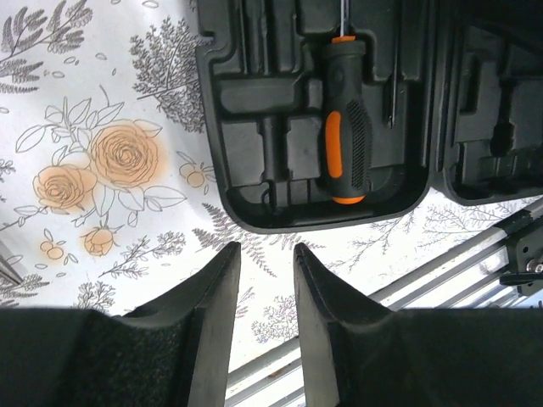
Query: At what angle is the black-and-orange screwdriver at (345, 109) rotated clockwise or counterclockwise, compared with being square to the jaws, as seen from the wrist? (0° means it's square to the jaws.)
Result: 6 deg counterclockwise.
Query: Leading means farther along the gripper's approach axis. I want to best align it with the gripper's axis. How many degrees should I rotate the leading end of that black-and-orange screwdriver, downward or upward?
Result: Turn it 50 deg downward.
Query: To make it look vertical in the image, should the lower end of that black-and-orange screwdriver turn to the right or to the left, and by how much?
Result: Turn it 3 deg to the left.
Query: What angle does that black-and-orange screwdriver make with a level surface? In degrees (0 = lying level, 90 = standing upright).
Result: 7 deg.
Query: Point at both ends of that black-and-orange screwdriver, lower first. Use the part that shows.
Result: (349, 204) and (340, 0)
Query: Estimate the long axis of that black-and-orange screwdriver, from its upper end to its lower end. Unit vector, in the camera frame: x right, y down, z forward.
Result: x=0.08, y=0.98, z=0.17
